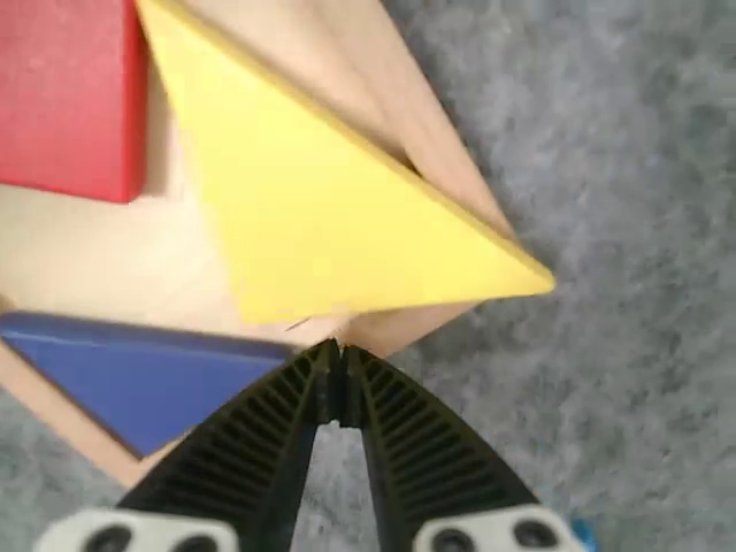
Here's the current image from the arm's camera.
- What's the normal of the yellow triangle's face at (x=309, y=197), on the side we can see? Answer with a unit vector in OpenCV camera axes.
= (-0.13, 0.45, -0.88)
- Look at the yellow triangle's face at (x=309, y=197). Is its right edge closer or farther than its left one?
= closer
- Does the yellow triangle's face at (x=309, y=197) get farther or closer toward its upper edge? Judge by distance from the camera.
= closer
